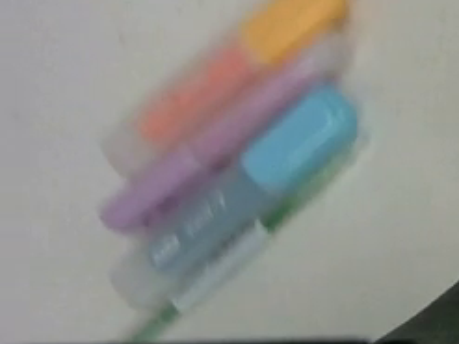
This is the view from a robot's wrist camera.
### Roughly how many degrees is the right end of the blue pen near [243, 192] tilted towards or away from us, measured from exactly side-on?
27° towards

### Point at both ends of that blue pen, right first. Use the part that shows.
[347, 100] and [125, 298]

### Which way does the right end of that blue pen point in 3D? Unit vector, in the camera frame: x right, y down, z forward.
x=0.64, y=-0.63, z=-0.43

